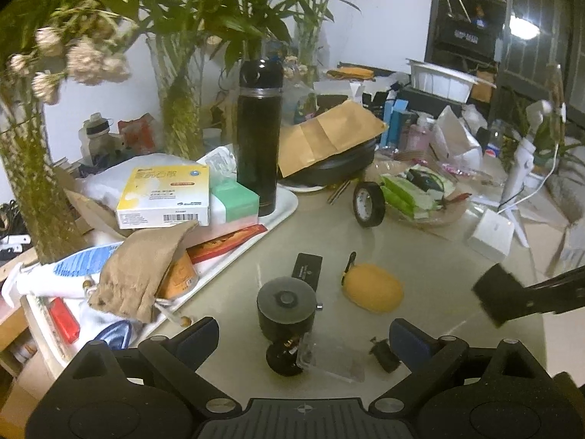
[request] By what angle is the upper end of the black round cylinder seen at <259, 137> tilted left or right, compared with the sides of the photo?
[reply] left by 1 deg
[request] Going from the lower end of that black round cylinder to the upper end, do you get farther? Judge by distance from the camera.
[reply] no
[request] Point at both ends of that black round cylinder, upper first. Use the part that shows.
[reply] <258, 59> and <262, 215>
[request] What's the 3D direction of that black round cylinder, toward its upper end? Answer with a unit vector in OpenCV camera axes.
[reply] x=0.01, y=-0.85, z=-0.53
